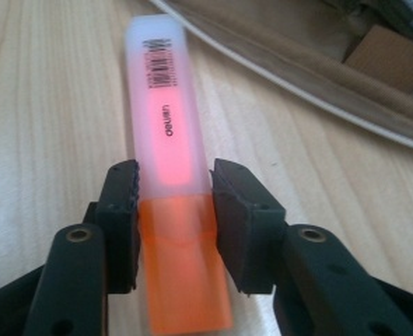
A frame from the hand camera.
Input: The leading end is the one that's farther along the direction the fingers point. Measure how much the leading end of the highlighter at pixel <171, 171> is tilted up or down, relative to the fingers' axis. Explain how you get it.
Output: Ends: upper <151, 14>; lower <192, 332>
Axis, lower to upper (right, down, forward): x=-0.16, y=-0.91, z=0.38
Fingers: x=-0.18, y=-0.31, z=0.93
Result: 48 degrees up.
